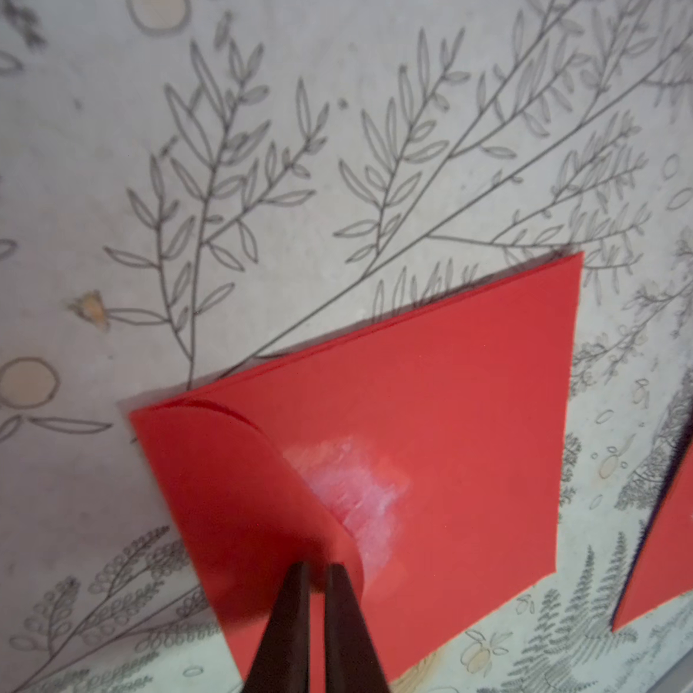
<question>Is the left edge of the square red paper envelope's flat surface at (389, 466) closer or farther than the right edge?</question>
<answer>Closer.</answer>
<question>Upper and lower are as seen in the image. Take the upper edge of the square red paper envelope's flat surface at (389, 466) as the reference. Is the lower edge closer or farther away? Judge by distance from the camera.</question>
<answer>Farther away.</answer>
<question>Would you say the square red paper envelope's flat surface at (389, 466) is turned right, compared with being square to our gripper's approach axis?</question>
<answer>Yep.</answer>
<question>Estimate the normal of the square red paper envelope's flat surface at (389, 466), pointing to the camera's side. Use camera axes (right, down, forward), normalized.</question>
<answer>x=0.45, y=0.30, z=-0.84</answer>
